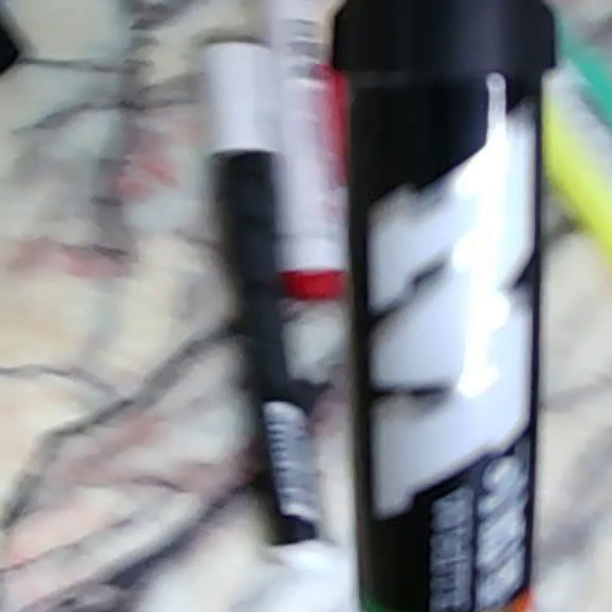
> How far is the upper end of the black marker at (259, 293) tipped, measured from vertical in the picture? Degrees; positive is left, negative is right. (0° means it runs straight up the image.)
8
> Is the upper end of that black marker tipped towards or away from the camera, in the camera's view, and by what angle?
Away from the camera by 7 degrees.
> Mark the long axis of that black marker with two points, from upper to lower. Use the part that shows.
(229, 41) and (299, 543)
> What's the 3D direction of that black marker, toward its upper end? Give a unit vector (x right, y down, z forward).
(-0.14, -0.98, 0.10)
